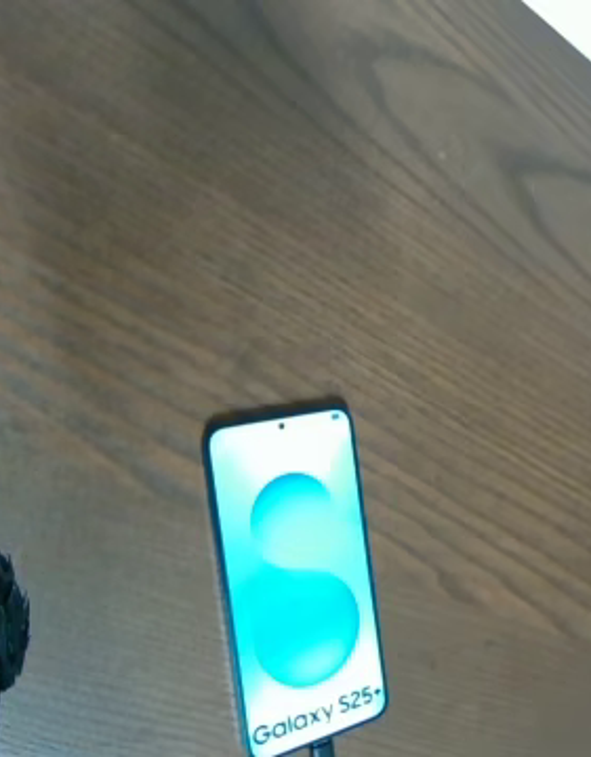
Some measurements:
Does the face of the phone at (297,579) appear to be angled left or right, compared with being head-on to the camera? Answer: Right
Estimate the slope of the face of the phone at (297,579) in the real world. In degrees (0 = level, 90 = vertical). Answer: 2 degrees
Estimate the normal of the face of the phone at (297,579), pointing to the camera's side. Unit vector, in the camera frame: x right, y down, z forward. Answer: x=0.39, y=-0.06, z=-0.92
